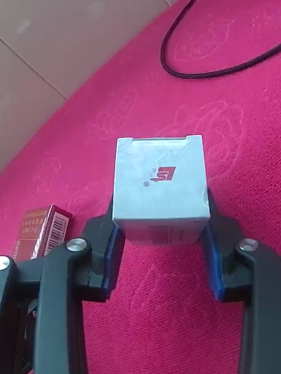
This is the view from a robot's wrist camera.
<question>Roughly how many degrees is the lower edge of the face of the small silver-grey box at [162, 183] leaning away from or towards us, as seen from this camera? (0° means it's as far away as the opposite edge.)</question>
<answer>22° towards</answer>
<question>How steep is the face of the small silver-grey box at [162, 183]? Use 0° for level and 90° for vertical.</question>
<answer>33°</answer>
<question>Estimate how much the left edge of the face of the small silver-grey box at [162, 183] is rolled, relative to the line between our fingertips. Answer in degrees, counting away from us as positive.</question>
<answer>4</answer>
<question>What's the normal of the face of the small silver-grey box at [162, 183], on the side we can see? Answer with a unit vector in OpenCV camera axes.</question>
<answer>[-0.14, -0.36, -0.92]</answer>
